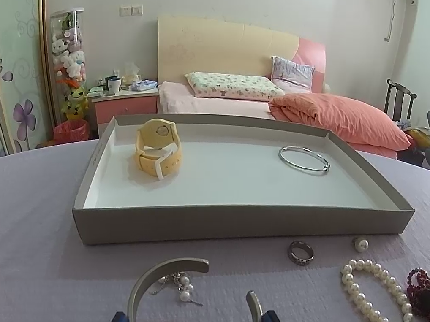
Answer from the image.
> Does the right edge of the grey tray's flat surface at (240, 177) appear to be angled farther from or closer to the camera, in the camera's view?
farther
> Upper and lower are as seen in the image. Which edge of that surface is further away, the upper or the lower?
upper
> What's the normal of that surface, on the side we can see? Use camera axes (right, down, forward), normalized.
[0.11, -0.87, -0.48]
